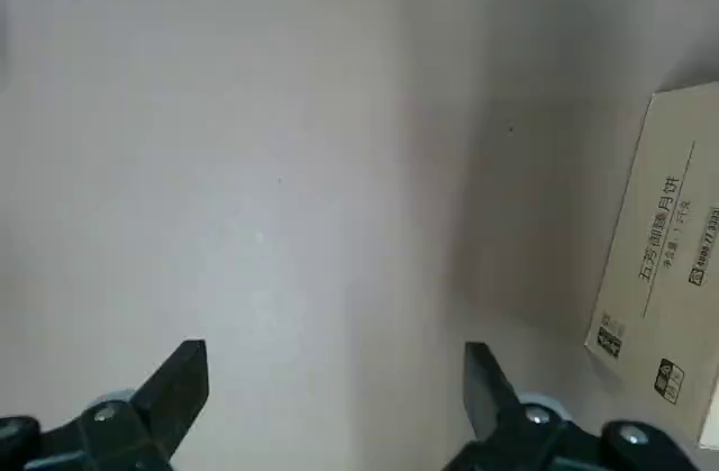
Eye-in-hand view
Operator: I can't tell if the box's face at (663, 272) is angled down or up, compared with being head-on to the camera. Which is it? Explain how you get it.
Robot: Normal (right, down, forward): (-0.98, -0.20, 0.05)
Result: Up.
